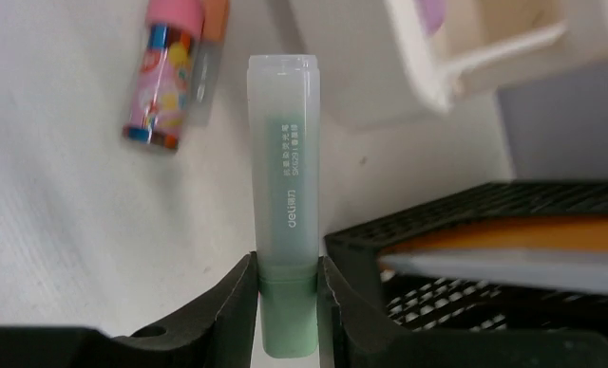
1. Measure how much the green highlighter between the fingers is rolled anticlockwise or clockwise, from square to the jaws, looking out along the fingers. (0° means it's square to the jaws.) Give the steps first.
Ends: upper (282, 55); lower (290, 357)
Axis, lower to upper (right, down, forward): x=-0.01, y=-0.97, z=-0.24
Fingers: x=0.01, y=-0.71, z=0.71
Result: anticlockwise by 1°
